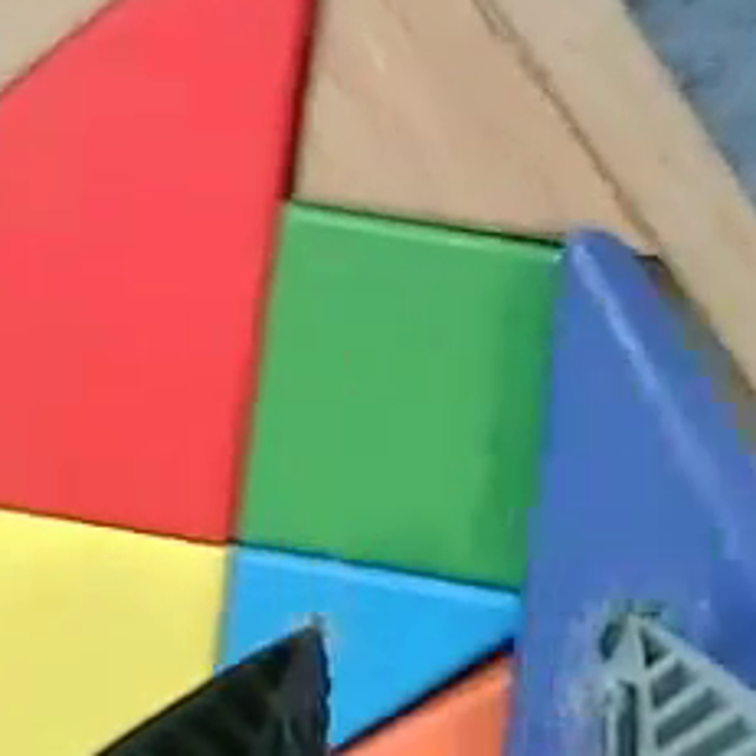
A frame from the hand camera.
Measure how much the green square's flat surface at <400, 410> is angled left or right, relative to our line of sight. left by 4 degrees
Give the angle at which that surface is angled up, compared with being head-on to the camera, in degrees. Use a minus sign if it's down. -15
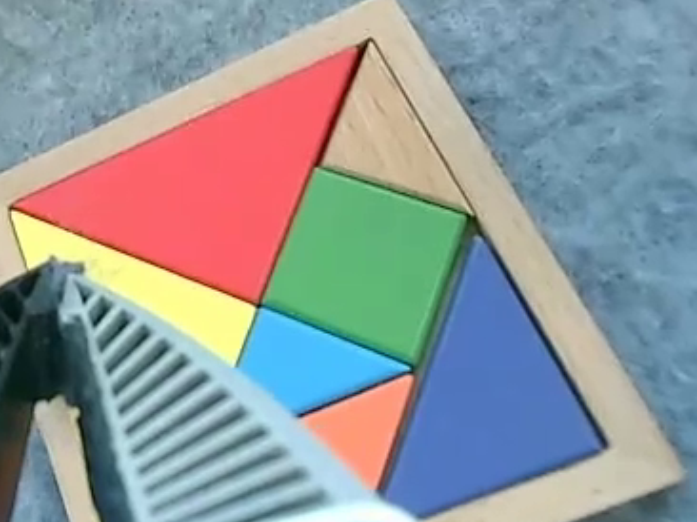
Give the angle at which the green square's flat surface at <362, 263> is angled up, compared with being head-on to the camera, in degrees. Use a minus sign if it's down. 12
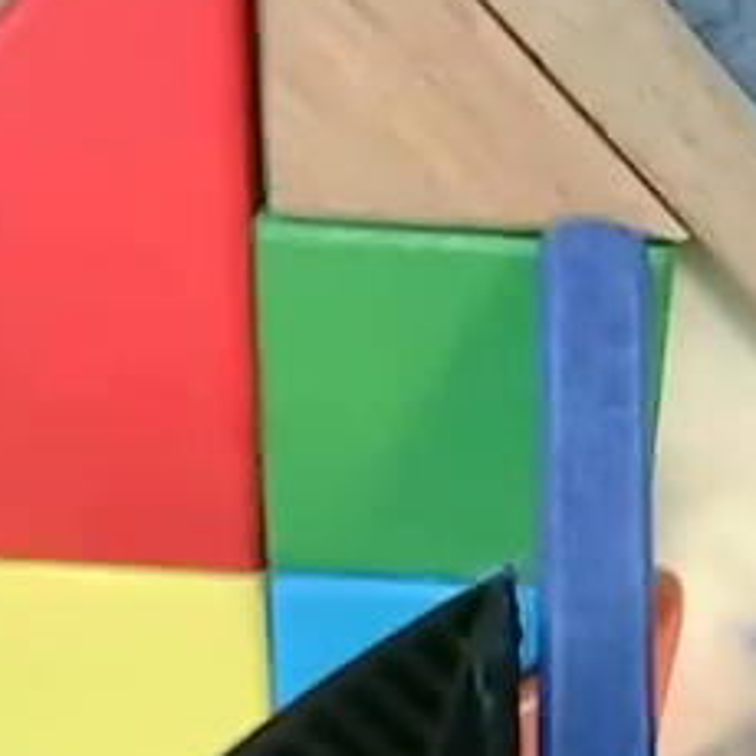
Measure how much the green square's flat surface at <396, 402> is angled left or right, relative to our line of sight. left by 7 degrees
